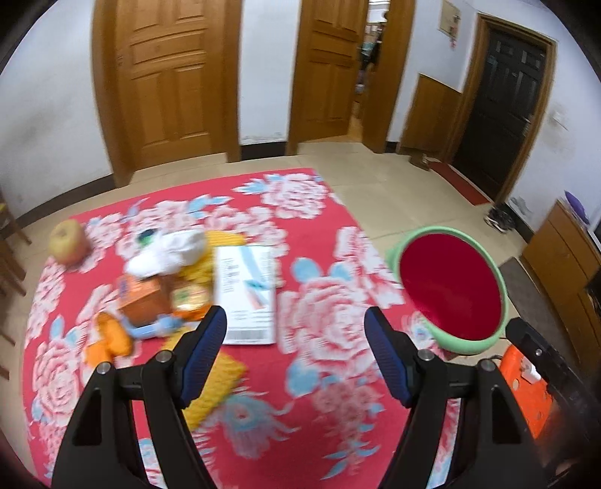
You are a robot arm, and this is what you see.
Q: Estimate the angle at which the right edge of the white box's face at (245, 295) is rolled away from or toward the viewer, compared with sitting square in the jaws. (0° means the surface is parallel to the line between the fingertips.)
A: 7 degrees away
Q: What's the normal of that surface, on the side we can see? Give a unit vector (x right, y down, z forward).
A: x=0.14, y=-0.11, z=-0.98
